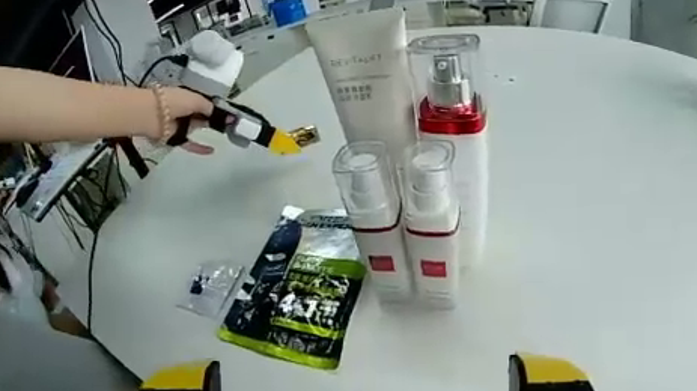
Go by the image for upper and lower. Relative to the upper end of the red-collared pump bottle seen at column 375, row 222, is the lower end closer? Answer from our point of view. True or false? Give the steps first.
Ends: lower column 395, row 302; upper column 355, row 142
Axis, upper to lower (right, down, forward): [0.25, 0.82, 0.51]
Result: False.

